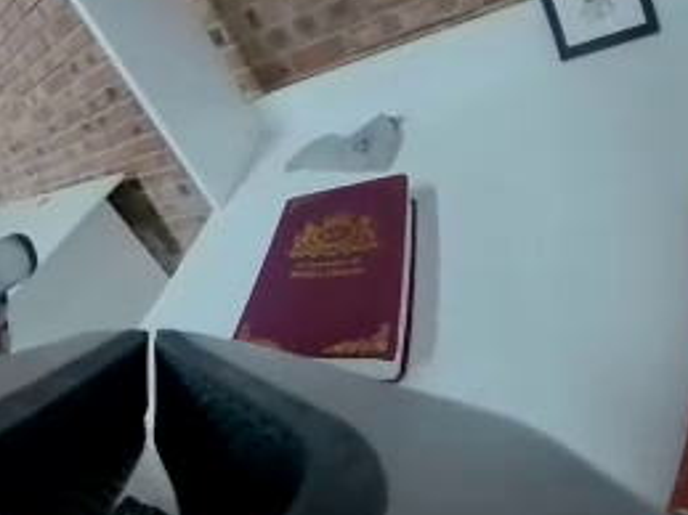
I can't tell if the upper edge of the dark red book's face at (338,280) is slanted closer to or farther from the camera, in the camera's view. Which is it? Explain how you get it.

Normal (right, down, forward): x=-0.35, y=-0.65, z=-0.68
Result: Farther

